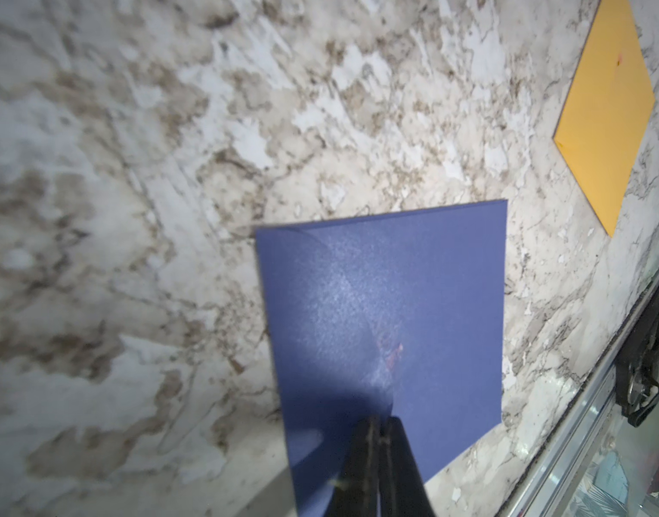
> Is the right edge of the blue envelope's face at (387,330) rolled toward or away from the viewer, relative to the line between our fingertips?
Away
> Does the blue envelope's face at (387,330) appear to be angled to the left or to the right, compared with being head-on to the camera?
Right
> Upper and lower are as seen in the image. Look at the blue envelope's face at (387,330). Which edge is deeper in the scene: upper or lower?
The lower edge
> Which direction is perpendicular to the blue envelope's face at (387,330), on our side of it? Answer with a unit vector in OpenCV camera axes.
(0.44, 0.13, -0.89)
